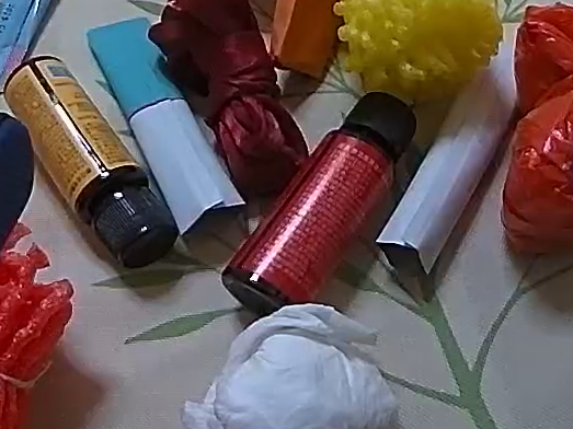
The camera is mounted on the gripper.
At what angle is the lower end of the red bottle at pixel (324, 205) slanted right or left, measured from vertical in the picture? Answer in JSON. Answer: {"direction": "left", "degrees": 36}
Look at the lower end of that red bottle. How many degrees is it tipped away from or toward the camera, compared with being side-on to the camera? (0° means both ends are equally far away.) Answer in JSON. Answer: {"direction": "toward", "degrees": 27}
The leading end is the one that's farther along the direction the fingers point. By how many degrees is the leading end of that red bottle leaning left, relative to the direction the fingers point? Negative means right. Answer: -35
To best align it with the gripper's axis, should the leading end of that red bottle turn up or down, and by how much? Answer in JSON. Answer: {"turn": "down", "degrees": 22}
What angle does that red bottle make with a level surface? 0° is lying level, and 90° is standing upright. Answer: 2°
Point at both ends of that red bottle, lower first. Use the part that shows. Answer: (247, 308) and (398, 99)
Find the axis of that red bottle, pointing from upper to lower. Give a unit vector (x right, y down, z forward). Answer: [-0.54, 0.74, -0.39]
